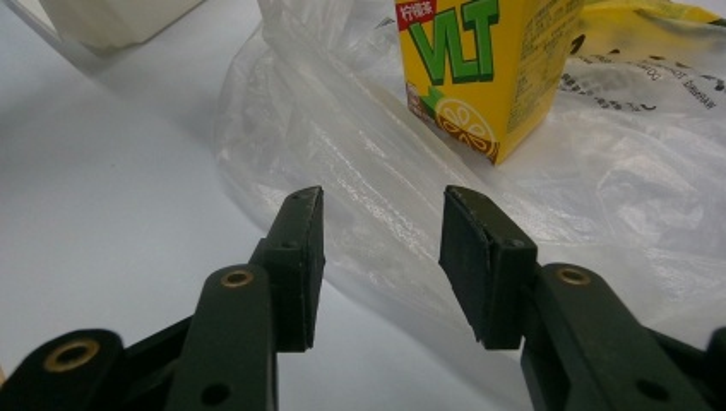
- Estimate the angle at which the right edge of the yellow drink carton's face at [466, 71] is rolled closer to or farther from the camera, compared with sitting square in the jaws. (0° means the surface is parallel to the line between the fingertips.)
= 46 degrees closer
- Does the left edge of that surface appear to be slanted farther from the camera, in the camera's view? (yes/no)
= yes
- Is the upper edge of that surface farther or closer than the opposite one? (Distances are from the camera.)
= closer
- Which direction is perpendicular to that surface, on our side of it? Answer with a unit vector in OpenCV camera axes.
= [-0.72, 0.63, -0.27]
